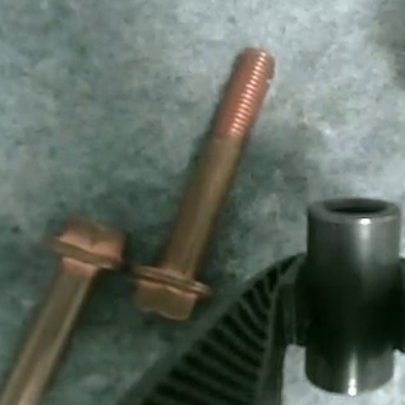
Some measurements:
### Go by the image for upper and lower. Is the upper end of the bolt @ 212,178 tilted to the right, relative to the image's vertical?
yes

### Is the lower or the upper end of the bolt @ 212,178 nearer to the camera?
lower

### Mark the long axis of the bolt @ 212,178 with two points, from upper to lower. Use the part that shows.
260,49 and 161,316

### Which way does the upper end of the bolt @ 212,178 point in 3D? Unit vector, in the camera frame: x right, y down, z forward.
(0.32, -0.92, 0.23)

